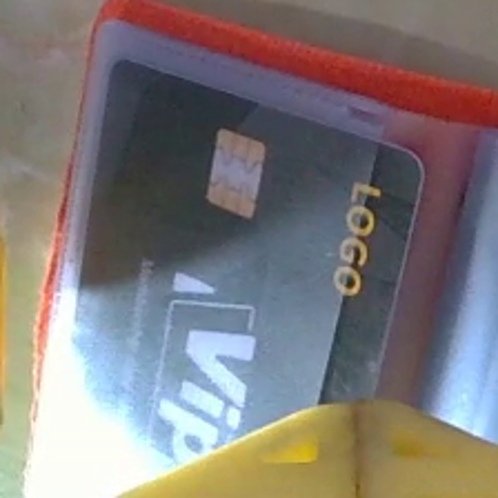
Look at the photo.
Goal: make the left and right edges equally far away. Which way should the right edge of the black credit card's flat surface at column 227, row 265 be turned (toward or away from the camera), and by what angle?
Turn it away from the camera by 37 degrees

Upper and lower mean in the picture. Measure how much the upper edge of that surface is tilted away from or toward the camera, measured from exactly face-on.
Toward the camera by 14 degrees

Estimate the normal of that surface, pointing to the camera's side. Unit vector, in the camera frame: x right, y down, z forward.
[-0.57, 0.18, -0.80]

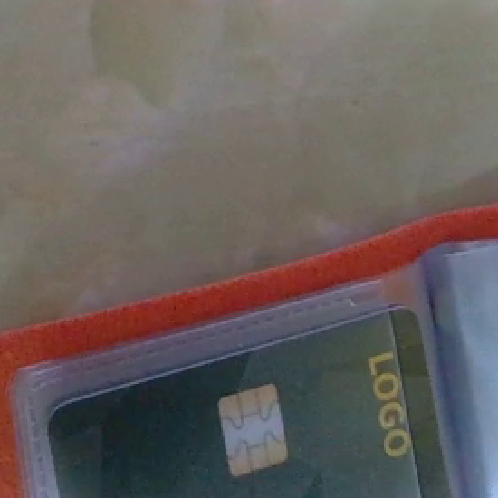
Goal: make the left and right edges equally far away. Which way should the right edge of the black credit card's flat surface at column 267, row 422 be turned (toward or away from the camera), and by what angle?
Turn it toward the camera by 17 degrees

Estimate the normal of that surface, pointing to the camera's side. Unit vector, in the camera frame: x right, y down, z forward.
[0.25, 0.16, -0.95]

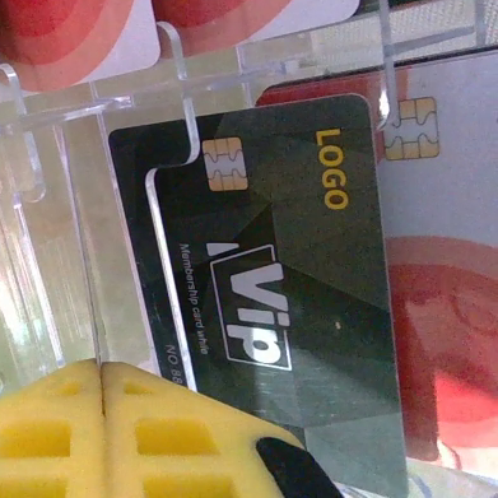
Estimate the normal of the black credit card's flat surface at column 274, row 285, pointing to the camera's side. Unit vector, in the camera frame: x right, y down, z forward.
[-0.27, 0.38, -0.88]

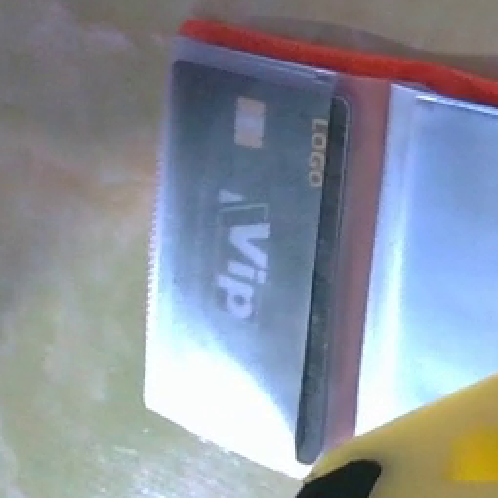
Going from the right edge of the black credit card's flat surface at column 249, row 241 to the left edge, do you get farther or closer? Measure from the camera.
Farther

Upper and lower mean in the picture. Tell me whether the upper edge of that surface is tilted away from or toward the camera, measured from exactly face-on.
Toward the camera

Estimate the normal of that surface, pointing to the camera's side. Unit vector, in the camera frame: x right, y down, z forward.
[-0.73, 0.23, -0.65]

